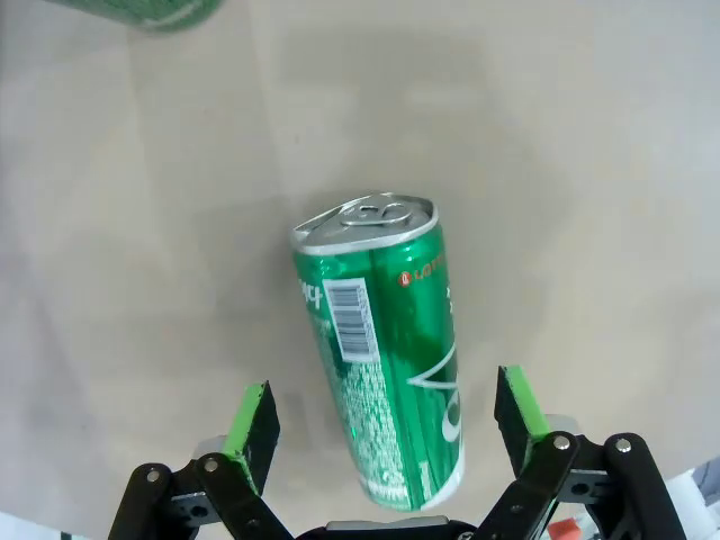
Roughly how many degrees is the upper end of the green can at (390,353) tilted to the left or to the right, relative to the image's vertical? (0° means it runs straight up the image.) to the left by 9 degrees
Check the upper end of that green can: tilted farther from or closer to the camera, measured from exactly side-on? closer to the camera
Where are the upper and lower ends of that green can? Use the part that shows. (364,196) and (415,510)
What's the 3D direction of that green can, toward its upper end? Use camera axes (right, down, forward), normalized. x=-0.17, y=-0.92, z=-0.36
